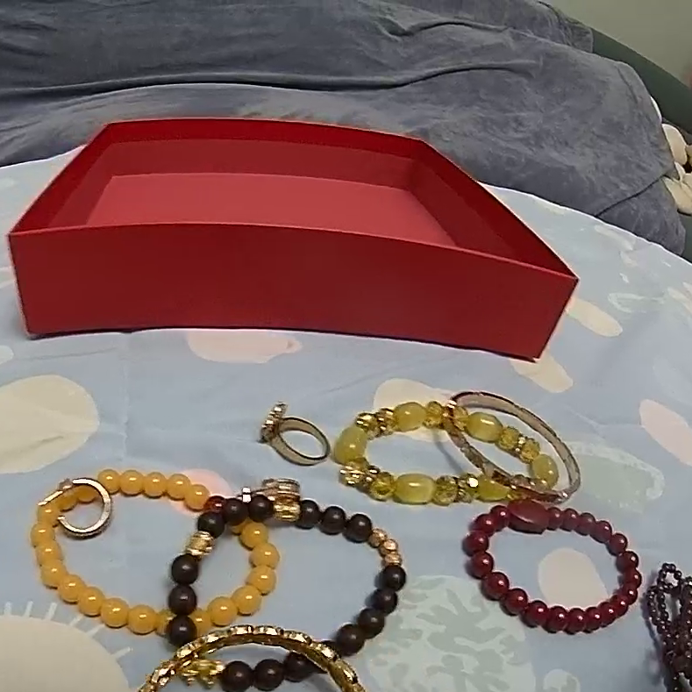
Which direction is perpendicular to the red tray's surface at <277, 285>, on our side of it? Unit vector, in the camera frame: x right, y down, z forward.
(0.16, 0.58, -0.80)

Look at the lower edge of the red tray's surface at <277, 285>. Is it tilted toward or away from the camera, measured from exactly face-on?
Away.

